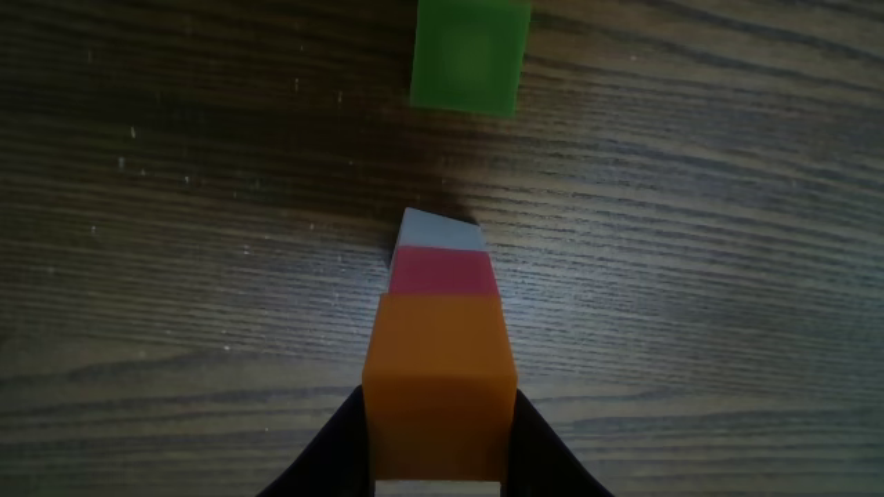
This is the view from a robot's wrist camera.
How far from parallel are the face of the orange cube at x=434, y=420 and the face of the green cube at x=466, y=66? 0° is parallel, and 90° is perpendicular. 4°
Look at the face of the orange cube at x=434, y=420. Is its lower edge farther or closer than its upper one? farther
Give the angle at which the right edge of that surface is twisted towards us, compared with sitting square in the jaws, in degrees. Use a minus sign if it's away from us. -3
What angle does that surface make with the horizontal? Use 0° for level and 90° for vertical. 6°
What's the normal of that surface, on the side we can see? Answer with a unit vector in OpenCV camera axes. x=0.01, y=0.29, z=-0.96
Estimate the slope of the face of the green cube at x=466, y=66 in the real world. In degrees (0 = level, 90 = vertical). 4°
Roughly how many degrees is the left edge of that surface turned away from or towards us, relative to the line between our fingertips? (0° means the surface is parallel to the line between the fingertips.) 1° towards
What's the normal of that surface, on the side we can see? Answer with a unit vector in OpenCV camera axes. x=-0.03, y=0.34, z=-0.94
